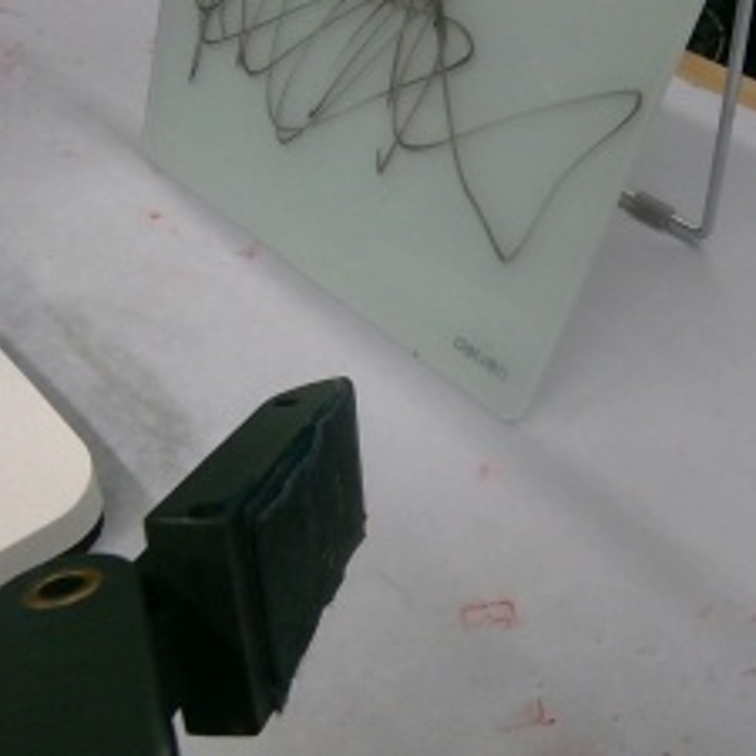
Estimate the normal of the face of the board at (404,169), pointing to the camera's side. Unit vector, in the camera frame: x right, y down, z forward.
[-0.71, 0.16, -0.69]
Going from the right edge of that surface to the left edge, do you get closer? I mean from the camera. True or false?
False.
